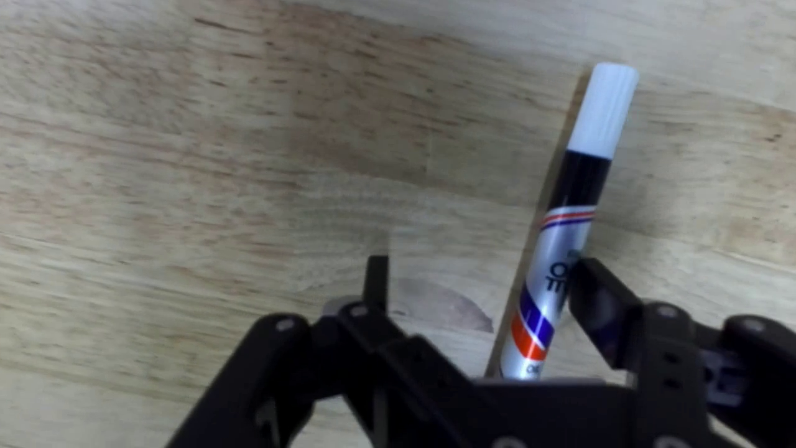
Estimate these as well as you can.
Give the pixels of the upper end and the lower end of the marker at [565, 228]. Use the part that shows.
[618, 64] and [516, 382]
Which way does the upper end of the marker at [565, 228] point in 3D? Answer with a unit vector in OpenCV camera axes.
x=0.22, y=-0.95, z=-0.23
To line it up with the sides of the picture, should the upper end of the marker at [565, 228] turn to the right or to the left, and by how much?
Turn it 18 deg left.
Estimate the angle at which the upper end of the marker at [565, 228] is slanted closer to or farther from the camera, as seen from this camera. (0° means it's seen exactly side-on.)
9 deg closer.
